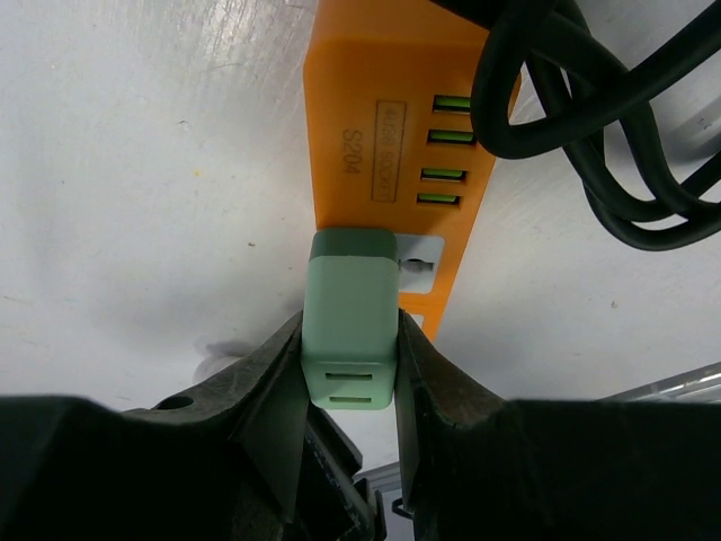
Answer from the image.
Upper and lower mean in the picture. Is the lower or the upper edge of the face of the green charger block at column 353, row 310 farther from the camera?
Upper.

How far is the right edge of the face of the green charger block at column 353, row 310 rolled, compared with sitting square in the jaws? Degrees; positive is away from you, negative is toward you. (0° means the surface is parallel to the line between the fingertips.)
0

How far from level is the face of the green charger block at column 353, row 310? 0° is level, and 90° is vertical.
73 degrees.

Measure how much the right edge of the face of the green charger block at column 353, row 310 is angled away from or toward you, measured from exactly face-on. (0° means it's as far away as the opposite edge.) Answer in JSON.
{"direction": "toward", "degrees": 3}

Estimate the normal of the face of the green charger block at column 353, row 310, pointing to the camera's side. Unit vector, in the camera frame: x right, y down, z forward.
[-0.03, -0.31, -0.95]

